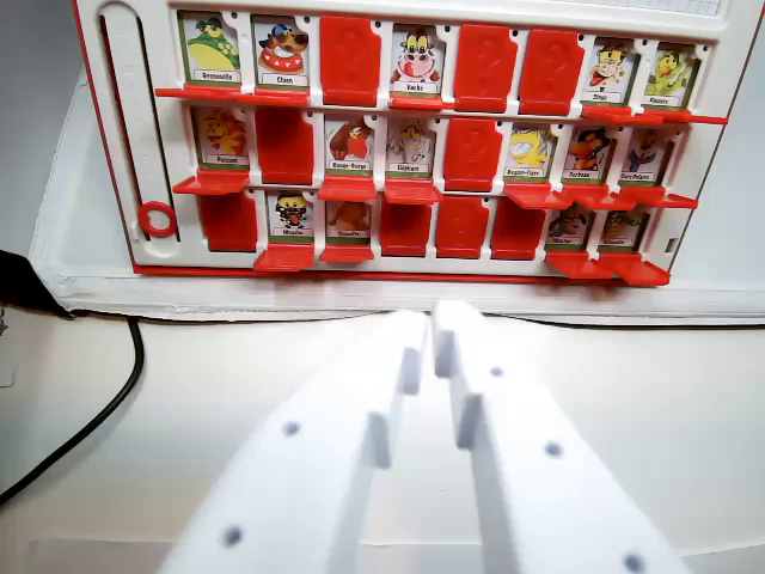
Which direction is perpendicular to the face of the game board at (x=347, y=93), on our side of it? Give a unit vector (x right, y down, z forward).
x=0.05, y=0.48, z=-0.88

